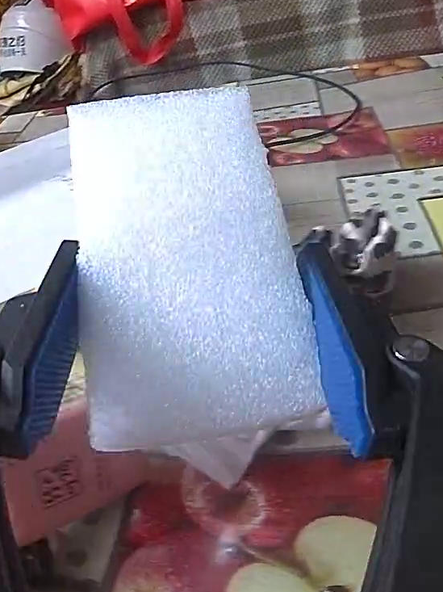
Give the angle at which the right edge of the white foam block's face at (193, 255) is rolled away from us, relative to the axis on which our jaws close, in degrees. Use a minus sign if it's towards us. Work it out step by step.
Normal (right, down, forward): x=0.02, y=-0.25, z=-0.97
Line between the fingertips: x=1.00, y=-0.01, z=0.06
Result: -2
